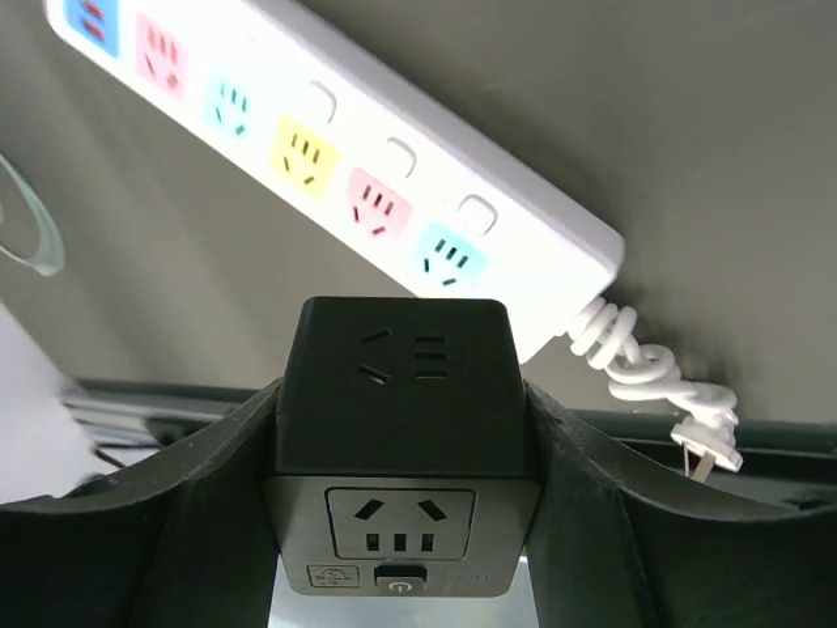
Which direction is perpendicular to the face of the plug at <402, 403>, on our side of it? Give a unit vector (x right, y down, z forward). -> [0.04, -0.72, -0.70]
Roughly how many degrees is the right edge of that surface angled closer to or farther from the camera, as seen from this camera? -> 1 deg farther
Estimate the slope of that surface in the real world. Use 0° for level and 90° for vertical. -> 86 deg
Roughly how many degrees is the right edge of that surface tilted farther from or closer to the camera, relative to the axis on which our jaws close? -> 1 deg farther
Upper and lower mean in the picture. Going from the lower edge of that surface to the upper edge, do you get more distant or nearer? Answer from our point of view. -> More distant
